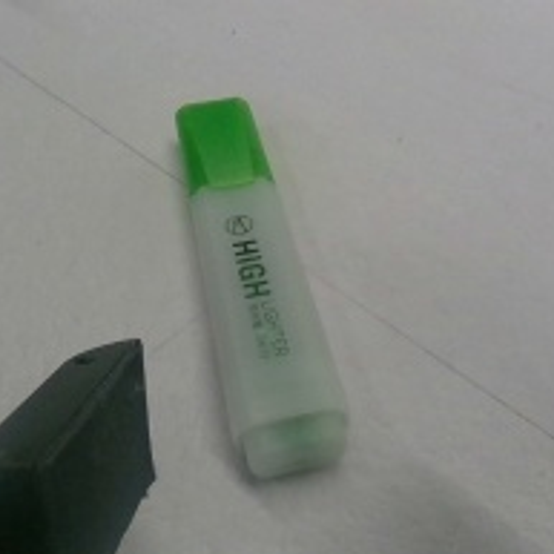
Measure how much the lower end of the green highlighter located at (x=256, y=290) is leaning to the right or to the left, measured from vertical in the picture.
13° right
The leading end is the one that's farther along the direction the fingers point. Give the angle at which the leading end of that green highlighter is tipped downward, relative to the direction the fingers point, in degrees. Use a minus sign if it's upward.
-38
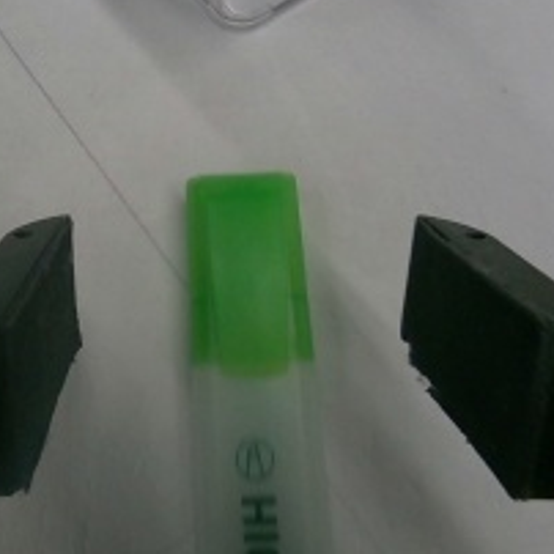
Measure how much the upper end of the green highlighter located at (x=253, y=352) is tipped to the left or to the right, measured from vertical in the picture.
5° left
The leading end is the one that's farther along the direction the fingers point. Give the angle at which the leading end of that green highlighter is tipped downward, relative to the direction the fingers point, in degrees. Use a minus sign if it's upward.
-53
